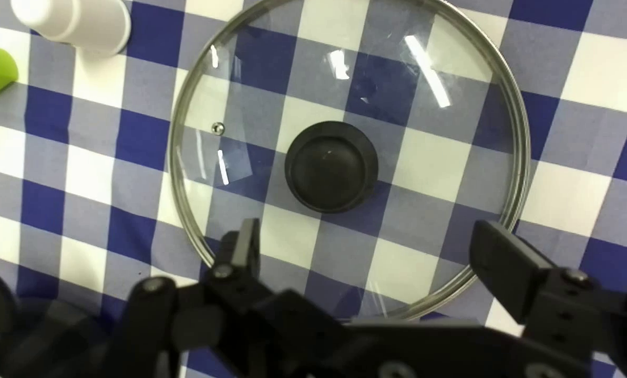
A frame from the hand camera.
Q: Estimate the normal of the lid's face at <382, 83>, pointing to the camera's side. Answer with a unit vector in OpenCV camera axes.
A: x=-0.16, y=0.17, z=-0.97
